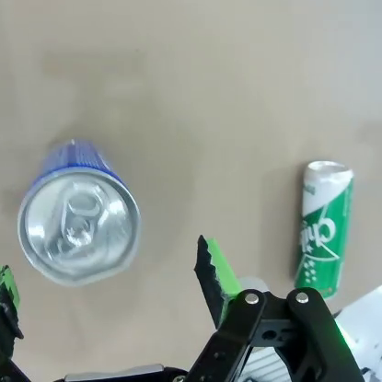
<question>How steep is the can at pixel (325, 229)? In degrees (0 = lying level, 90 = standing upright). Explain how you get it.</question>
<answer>Ends: upper (330, 161); lower (314, 296)
Axis, lower to upper (right, down, forward): x=-0.04, y=-0.96, z=-0.29
Up: x=0.35, y=0.26, z=-0.90
Result: 1°</answer>
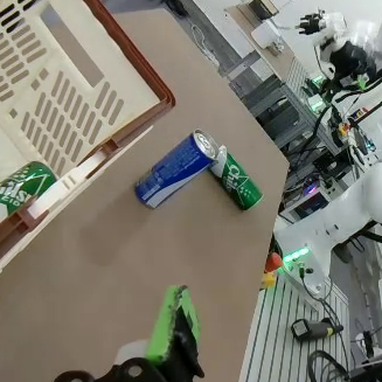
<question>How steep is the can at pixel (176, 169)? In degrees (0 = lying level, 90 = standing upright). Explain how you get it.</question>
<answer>Ends: right (212, 139); left (140, 200)
Axis, left to right (right, down, forward): x=0.69, y=-0.53, z=-0.49
Up: x=0.70, y=-0.51, z=-0.50
Result: 88°</answer>
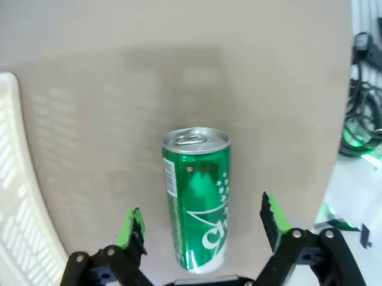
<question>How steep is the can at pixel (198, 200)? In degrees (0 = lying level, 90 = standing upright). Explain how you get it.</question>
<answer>Ends: upper (197, 127); lower (198, 273)
Axis, lower to upper (right, down, forward): x=-0.02, y=-0.95, z=-0.31
Up: x=0.07, y=0.34, z=-0.94
Result: 2°</answer>
